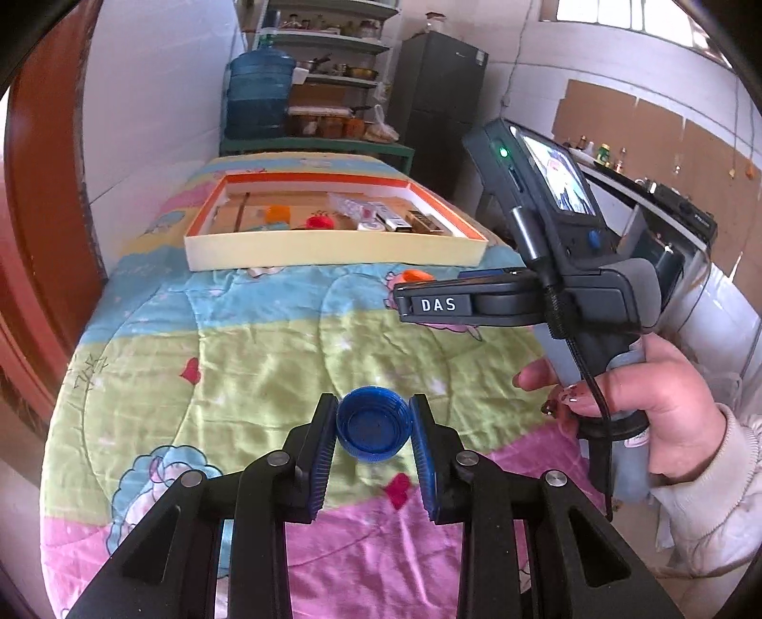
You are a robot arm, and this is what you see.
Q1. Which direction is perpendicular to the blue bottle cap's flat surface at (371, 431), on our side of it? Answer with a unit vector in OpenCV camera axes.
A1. [0.08, -0.53, -0.85]

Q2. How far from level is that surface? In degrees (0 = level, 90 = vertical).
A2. 21 degrees

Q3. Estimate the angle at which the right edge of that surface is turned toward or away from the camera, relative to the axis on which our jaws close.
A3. 3 degrees away

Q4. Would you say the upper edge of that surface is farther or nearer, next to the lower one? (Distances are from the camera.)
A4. farther

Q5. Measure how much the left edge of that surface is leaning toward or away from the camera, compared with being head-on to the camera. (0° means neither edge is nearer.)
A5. 3 degrees toward

